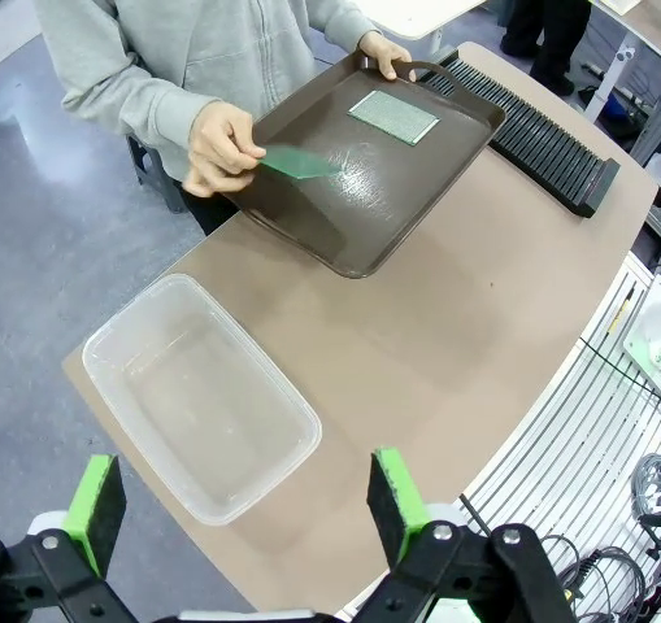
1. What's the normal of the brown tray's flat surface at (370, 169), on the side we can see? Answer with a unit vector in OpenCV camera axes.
x=-0.06, y=-0.44, z=-0.89
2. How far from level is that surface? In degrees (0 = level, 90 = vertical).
9°
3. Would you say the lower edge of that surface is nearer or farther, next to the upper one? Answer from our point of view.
nearer
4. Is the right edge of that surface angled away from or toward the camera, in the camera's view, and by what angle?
0°
